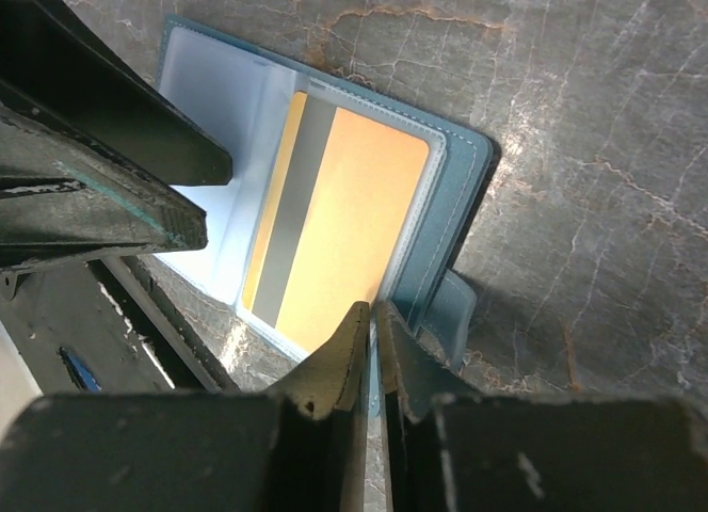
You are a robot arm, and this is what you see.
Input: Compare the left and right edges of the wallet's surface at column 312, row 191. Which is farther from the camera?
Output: Left
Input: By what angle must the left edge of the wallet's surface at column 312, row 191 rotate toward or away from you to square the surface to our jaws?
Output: Turn it toward me by 31 deg
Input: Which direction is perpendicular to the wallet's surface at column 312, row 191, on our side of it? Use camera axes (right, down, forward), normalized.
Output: [-0.56, 0.10, -0.82]
